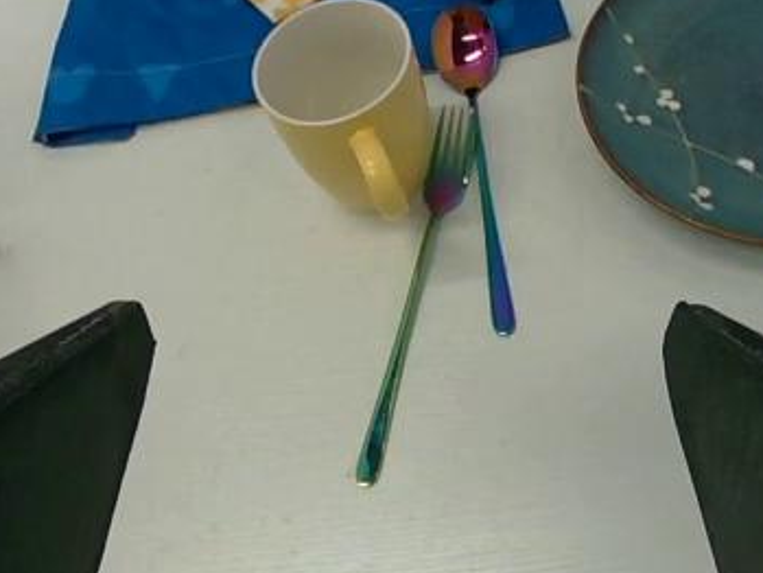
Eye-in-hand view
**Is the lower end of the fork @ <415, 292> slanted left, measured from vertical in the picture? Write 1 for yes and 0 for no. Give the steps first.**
Ends: lower <362, 486>; upper <465, 106>
Result: 1

